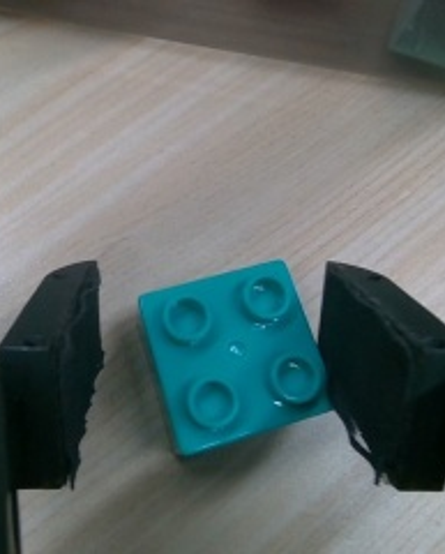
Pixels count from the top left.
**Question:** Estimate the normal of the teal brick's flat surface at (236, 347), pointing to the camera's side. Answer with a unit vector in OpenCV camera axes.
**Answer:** [0.15, -0.31, -0.94]

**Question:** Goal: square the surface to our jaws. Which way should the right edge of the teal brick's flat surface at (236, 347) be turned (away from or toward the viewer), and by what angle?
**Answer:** turn it toward the viewer by 3 degrees

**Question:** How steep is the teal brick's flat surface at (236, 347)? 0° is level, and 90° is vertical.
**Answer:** 1 degree

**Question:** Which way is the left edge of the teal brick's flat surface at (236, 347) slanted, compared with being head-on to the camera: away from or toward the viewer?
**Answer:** toward

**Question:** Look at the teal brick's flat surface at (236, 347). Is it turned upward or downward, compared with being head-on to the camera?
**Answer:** up

